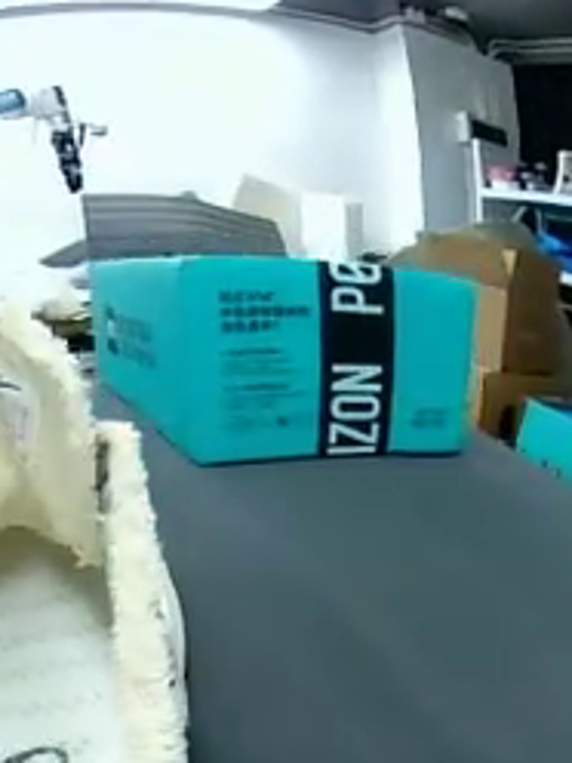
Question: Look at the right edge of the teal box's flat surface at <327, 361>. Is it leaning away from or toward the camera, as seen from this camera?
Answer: away

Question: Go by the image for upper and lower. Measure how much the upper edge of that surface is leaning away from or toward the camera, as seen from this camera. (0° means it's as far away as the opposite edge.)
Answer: 10 deg toward

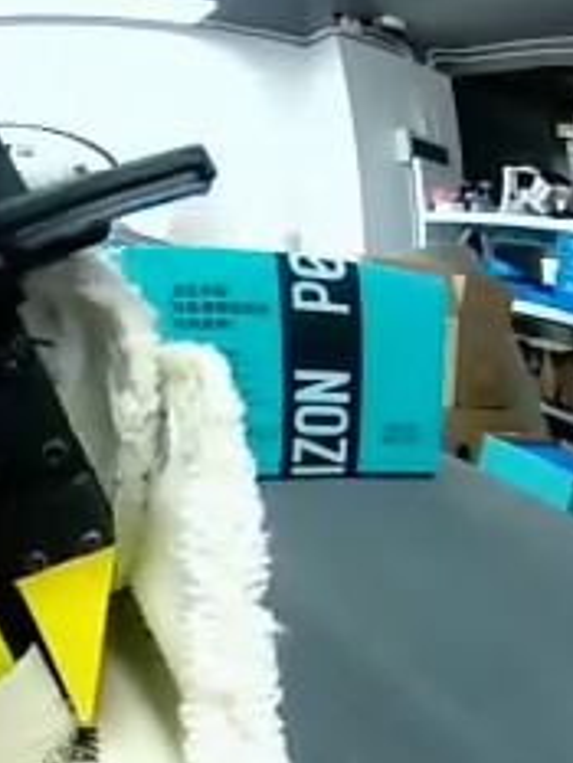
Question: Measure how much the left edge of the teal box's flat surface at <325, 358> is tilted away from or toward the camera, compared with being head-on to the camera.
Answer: 34 deg toward

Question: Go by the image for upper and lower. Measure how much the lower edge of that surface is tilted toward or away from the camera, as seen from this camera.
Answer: 6 deg away

